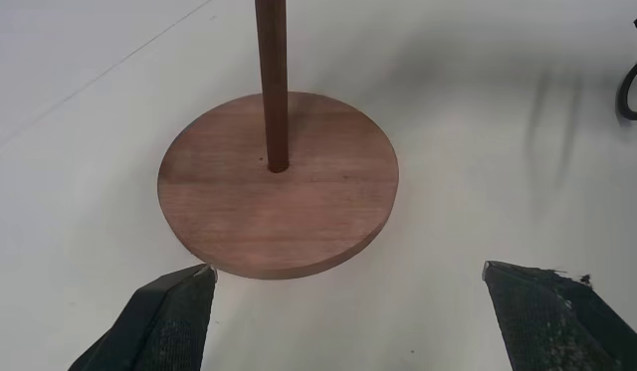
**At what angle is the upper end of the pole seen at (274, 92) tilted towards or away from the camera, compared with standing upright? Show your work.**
Ends: upper (270, 0); lower (278, 172)
Axis, lower to upper (right, down, forward): x=0.05, y=-0.66, z=-0.75
Up: x=-0.03, y=-0.67, z=-0.74
Result: 1° towards the camera

